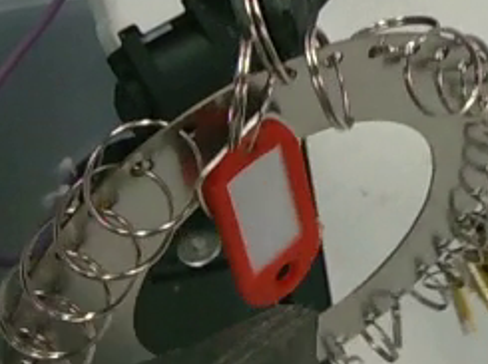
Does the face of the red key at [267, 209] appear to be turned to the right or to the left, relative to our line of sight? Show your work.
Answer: Normal (right, down, forward): x=0.48, y=0.51, z=-0.71
Result: Right
